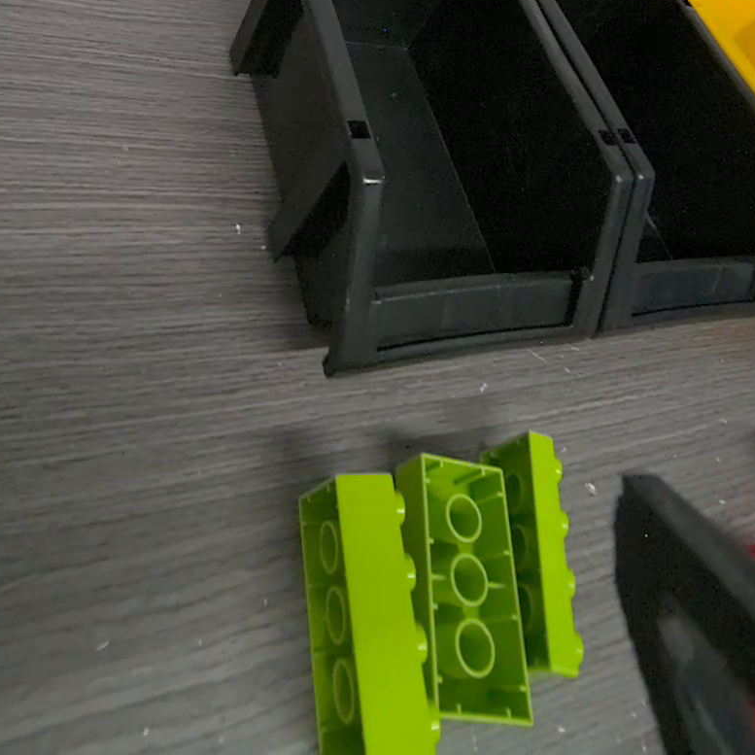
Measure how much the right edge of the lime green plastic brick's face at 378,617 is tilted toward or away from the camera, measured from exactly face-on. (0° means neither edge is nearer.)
away by 26°
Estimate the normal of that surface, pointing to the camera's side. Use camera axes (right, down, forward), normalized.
(0.44, -0.35, -0.83)
